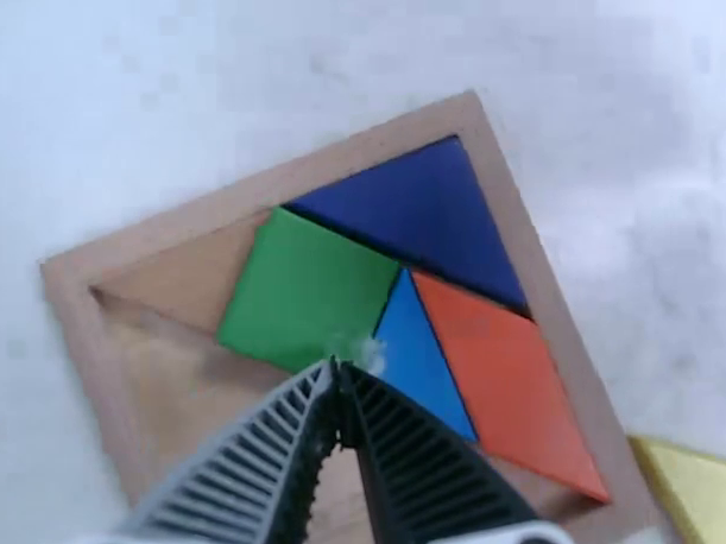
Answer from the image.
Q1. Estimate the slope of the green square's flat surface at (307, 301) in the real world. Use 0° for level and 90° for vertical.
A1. 3°

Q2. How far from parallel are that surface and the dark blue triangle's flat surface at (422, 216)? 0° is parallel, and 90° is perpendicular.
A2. 3°

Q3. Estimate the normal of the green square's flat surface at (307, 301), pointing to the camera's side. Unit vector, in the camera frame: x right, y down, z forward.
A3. [0.01, -0.08, -1.00]

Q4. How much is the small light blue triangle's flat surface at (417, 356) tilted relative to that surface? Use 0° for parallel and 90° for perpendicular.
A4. 3°

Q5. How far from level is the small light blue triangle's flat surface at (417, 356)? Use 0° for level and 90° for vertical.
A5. 1°

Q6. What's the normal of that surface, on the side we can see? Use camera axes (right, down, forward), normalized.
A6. [0.06, -0.10, -0.99]

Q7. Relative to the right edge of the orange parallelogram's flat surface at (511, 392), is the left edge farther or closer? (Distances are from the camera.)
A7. closer

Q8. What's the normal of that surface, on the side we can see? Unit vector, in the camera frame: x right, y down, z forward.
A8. [0.07, -0.10, -0.99]

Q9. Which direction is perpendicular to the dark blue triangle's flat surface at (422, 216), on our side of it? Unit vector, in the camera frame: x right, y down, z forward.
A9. [0.05, -0.11, -0.99]

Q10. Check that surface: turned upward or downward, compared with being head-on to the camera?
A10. upward

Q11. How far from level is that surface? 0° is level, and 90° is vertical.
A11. 1°

